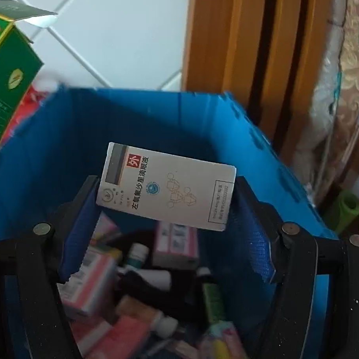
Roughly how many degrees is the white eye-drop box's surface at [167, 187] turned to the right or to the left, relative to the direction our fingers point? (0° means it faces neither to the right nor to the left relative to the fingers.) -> 1 degree left
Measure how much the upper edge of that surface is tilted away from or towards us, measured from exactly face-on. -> 0 degrees
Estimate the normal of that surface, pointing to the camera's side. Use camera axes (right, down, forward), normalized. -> x=0.04, y=-0.04, z=-1.00
